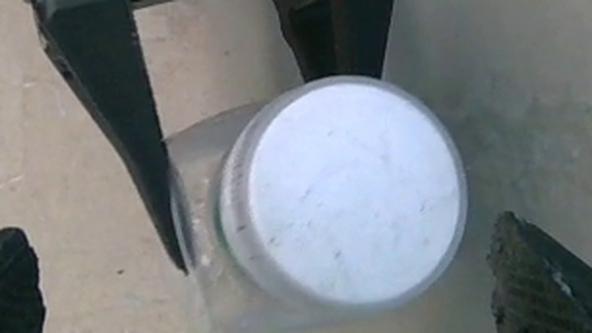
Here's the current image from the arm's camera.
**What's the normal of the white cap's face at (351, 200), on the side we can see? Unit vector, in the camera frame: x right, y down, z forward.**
x=0.16, y=-0.09, z=-0.98

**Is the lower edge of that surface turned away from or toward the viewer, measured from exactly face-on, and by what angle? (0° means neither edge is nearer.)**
toward the viewer by 3°

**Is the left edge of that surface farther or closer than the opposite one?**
closer

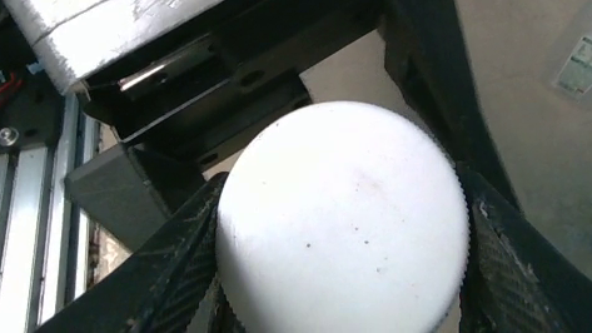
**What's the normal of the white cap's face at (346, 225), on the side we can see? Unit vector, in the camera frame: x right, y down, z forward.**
x=-0.09, y=-0.21, z=-0.97

